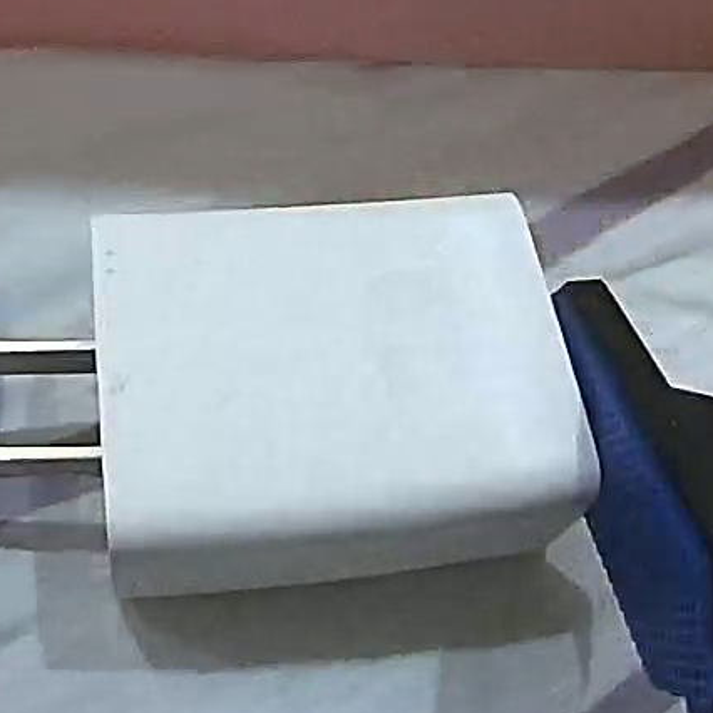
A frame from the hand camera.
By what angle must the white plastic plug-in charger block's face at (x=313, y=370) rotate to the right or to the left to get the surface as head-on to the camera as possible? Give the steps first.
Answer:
Normal (right, down, forward): x=0.21, y=-0.42, z=-0.88
Result: turn it 11 deg left
